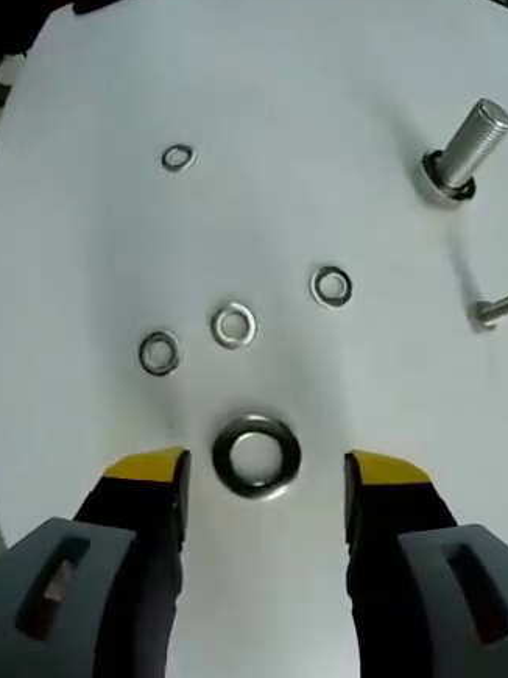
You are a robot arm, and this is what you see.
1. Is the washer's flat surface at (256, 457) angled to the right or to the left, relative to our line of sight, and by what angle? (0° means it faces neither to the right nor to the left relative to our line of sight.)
0°
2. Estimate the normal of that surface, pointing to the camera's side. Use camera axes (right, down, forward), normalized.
x=-0.01, y=-0.16, z=-0.99
